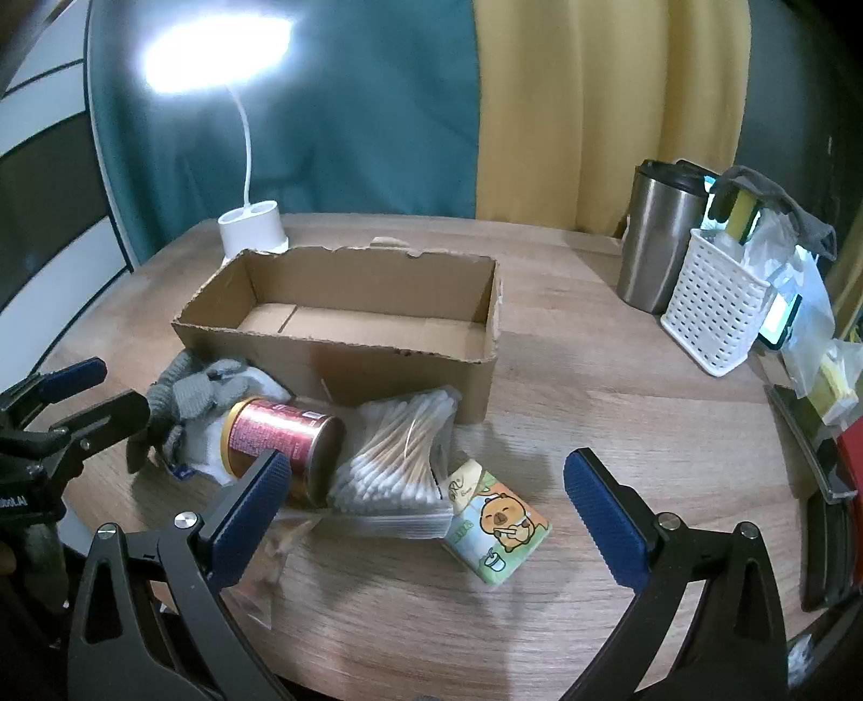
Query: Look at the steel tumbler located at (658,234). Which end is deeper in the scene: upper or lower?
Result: lower
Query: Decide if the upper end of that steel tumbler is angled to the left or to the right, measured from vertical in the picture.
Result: right
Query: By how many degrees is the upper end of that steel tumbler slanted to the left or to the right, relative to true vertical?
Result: 3 deg left
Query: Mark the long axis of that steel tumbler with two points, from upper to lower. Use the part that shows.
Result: (673,159) and (636,308)
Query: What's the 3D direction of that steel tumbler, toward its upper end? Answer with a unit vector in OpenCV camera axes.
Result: (-0.05, -0.74, -0.67)
